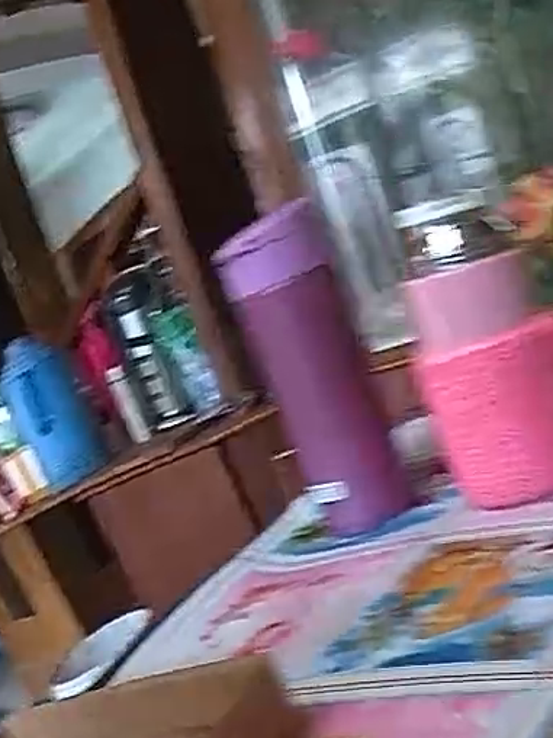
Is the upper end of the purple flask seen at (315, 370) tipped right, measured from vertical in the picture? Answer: No.
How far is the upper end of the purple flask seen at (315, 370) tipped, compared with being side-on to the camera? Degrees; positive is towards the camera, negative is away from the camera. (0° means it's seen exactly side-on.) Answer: 5
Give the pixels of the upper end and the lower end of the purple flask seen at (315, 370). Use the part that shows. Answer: (260, 215) and (374, 527)
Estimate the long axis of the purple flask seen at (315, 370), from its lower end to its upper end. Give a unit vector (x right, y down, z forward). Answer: [-0.38, -0.92, -0.06]
